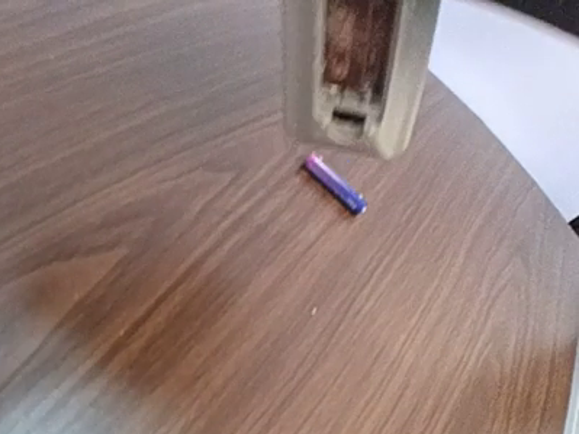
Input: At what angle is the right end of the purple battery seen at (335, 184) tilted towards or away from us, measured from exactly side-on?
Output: 5° towards
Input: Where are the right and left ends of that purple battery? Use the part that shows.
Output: (363, 211) and (306, 158)
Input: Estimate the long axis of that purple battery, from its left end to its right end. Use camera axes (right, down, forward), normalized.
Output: (0.72, 0.68, -0.11)
